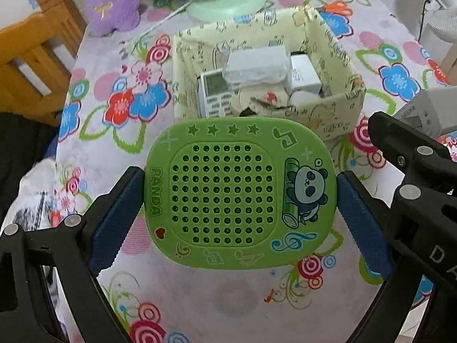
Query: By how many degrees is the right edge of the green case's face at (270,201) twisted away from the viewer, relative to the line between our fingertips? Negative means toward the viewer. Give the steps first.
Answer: Normal (right, down, forward): [-0.04, -0.06, -1.00]
Line between the fingertips: [1.00, 0.01, -0.03]
Result: -1
